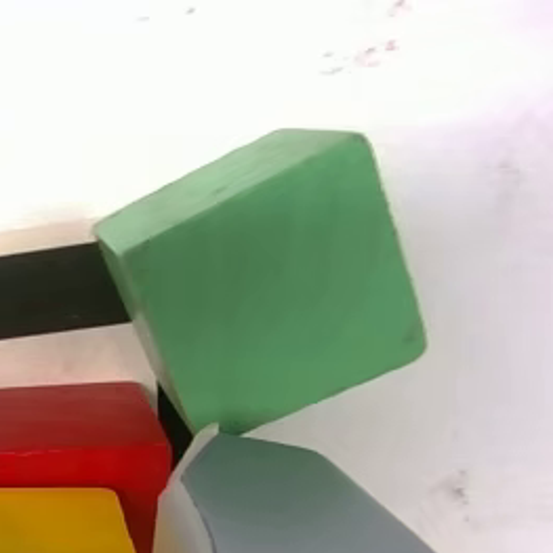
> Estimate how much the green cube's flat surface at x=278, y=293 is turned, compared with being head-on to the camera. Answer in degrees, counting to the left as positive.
-17
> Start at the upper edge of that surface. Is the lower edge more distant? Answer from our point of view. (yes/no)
yes
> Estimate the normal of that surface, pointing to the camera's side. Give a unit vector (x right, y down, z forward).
(0.28, 0.18, -0.94)
